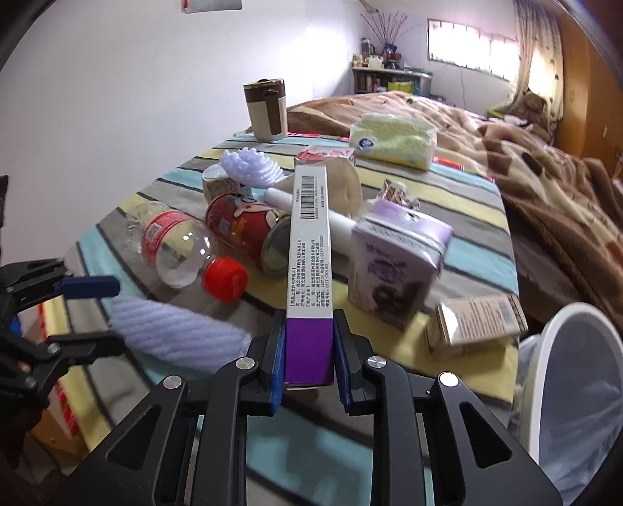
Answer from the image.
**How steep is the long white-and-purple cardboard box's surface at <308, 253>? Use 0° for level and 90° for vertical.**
19°

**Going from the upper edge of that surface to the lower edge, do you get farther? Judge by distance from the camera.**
no

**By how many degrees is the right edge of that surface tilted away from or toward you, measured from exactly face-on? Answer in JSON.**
{"direction": "away", "degrees": 3}

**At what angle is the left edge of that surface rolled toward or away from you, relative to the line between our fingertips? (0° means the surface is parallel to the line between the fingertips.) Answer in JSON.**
{"direction": "toward", "degrees": 2}

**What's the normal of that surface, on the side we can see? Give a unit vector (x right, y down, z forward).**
(0.06, -0.48, -0.87)

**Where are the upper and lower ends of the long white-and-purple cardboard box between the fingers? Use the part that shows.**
<309, 162> and <309, 387>

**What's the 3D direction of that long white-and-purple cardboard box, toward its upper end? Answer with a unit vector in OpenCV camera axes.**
(0.00, -0.88, 0.47)

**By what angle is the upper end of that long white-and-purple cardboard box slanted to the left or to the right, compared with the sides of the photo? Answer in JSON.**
{"direction": "none", "degrees": 0}

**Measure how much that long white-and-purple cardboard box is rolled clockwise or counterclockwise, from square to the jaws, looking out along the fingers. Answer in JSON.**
{"direction": "CW", "degrees": 1}

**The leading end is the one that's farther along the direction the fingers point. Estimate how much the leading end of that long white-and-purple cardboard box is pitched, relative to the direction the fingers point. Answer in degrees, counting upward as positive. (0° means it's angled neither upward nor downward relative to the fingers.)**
49

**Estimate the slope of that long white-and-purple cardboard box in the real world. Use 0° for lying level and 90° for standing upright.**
18°

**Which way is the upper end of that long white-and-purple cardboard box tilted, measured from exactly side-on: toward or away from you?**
away

